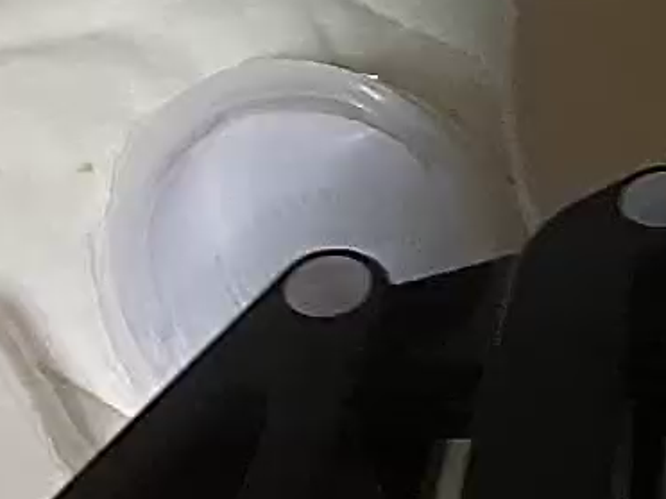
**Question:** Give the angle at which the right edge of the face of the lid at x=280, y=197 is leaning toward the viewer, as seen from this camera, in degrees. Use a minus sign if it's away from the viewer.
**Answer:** 6

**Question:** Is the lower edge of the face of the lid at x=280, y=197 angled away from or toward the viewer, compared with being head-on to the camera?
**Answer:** toward

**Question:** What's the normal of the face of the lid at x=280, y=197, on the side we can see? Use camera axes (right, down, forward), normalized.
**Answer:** x=-0.07, y=-0.21, z=-0.98

